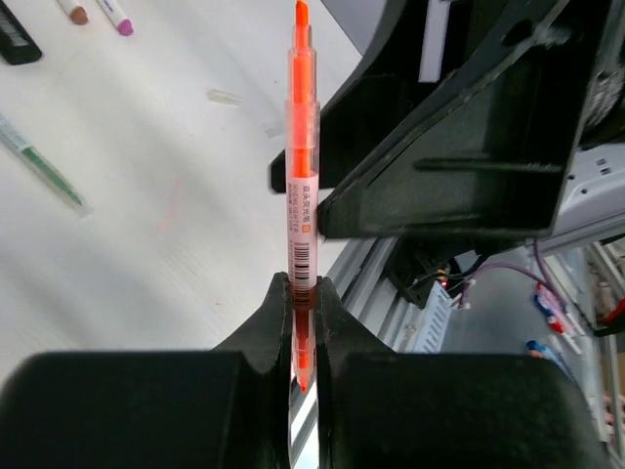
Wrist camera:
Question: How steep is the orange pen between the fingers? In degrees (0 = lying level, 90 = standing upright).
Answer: 38 degrees

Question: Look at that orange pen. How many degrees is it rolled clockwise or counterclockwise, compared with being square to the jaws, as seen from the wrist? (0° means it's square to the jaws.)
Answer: 0 degrees

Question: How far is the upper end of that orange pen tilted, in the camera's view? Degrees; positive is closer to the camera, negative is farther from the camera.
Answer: 23

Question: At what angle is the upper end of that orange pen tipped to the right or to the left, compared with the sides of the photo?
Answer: 0 degrees

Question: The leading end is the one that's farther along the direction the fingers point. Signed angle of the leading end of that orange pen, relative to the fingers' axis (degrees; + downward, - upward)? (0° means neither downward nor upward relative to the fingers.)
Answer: -64

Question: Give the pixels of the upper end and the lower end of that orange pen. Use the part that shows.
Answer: (302, 0) and (303, 390)

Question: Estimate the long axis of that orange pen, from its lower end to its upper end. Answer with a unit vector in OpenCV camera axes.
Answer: x=0.01, y=-0.92, z=-0.39

